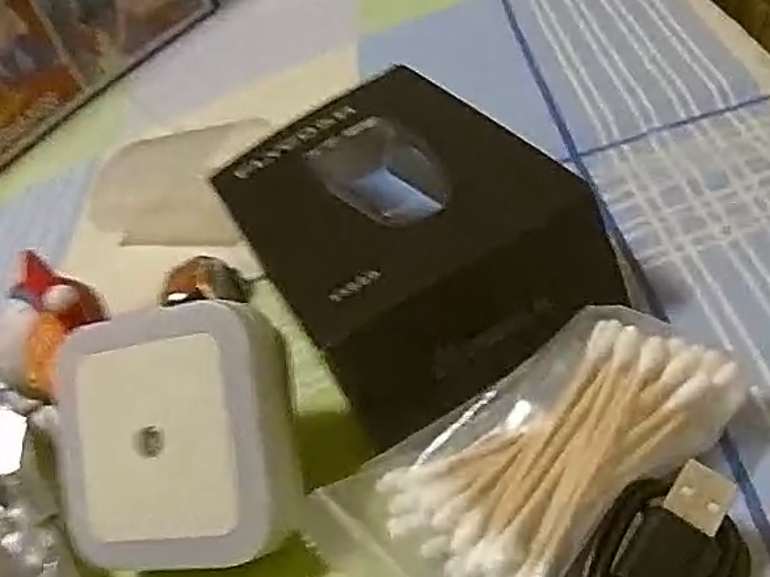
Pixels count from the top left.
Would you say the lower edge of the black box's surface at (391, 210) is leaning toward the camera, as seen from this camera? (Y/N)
Y
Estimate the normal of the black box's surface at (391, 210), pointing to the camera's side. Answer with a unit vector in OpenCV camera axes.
x=-0.36, y=-0.74, z=-0.57
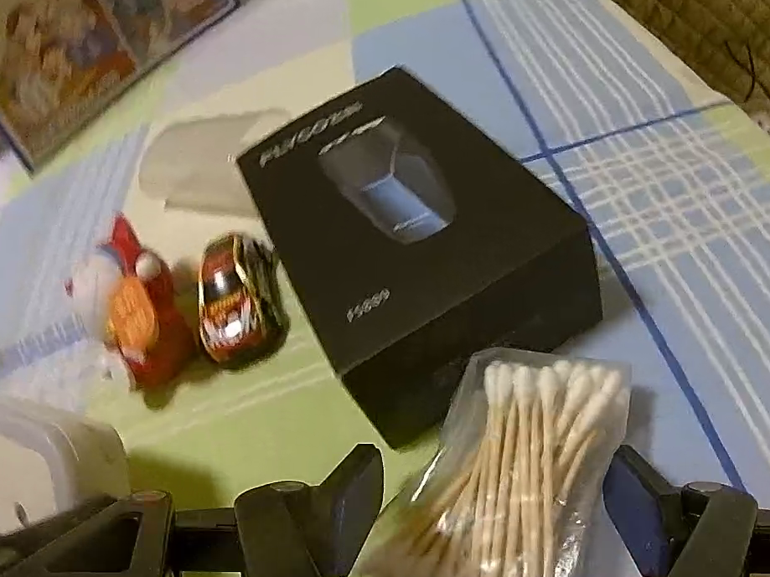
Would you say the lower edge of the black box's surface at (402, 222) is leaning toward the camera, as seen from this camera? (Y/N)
Y
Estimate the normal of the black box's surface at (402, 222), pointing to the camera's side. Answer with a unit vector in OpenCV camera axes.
x=-0.33, y=-0.61, z=-0.72
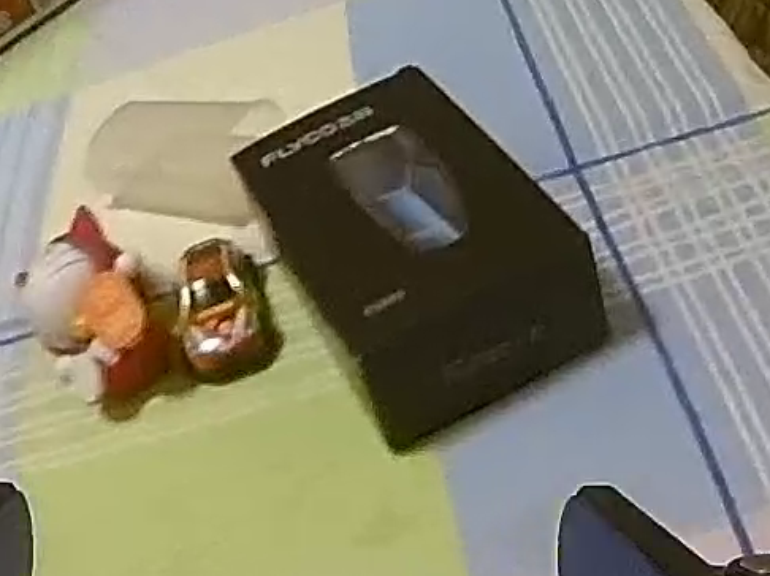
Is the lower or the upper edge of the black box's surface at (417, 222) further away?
upper
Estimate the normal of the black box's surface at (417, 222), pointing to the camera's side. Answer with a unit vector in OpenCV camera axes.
x=-0.25, y=-0.71, z=-0.66
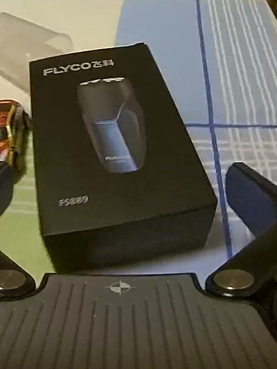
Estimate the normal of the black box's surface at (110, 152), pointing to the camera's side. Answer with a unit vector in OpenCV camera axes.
x=0.01, y=-0.56, z=-0.83
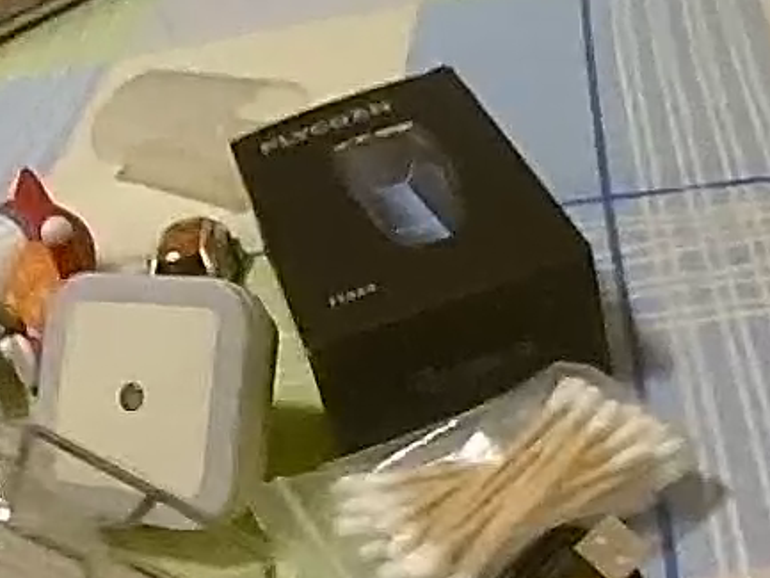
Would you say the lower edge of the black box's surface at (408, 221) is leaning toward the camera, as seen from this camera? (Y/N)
Y
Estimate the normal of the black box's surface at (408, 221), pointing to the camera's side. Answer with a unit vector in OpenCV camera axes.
x=-0.21, y=-0.78, z=-0.59
